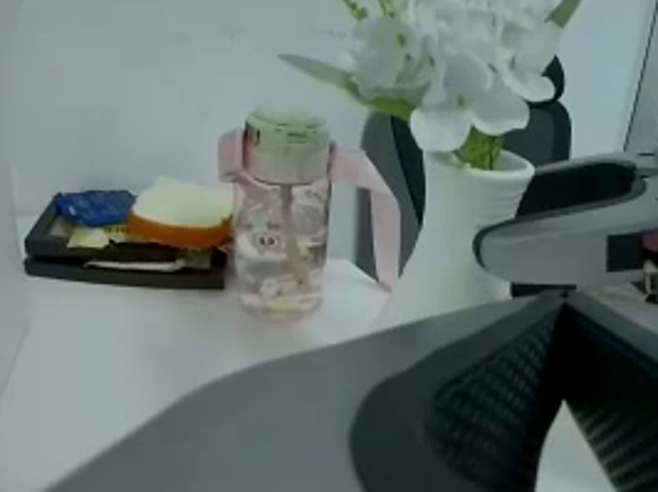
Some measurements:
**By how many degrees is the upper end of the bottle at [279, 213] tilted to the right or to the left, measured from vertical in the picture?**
Right by 4°

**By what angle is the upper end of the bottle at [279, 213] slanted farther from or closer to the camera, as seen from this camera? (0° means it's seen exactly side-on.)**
Closer by 30°

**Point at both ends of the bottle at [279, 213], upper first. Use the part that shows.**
[290, 113] and [277, 318]

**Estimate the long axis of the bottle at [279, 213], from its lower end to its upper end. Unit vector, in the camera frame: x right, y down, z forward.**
[0.08, -0.85, -0.53]

